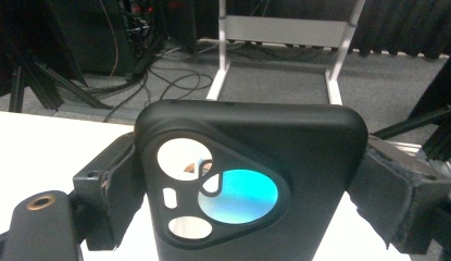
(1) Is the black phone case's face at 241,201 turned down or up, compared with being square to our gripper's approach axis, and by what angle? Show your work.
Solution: Normal (right, down, forward): [0.02, 0.42, -0.91]
Fingers: [-0.03, -0.31, 0.95]
Result: 7 degrees down
